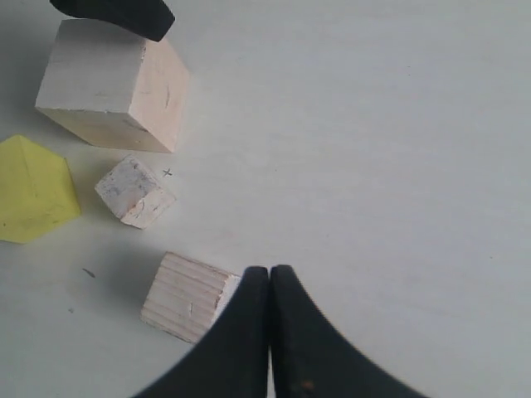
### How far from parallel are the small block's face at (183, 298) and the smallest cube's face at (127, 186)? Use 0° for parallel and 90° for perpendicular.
1°

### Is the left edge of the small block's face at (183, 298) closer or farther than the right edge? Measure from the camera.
farther

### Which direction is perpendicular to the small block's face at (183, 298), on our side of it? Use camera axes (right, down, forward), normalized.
[-0.19, -0.25, -0.95]

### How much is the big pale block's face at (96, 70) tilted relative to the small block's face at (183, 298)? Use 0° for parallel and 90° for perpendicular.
2°

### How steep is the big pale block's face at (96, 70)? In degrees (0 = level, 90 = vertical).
1°

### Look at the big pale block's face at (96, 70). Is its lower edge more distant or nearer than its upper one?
nearer

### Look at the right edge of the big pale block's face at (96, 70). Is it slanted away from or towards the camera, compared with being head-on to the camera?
towards

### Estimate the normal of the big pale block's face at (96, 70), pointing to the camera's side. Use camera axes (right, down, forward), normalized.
[-0.21, -0.23, -0.95]

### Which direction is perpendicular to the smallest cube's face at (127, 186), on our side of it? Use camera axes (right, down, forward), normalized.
[-0.18, -0.24, -0.95]

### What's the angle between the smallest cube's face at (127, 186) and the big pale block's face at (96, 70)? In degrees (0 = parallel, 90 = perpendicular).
2°

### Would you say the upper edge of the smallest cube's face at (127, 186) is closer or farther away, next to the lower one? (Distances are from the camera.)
farther away

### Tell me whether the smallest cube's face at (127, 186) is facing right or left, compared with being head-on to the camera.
left

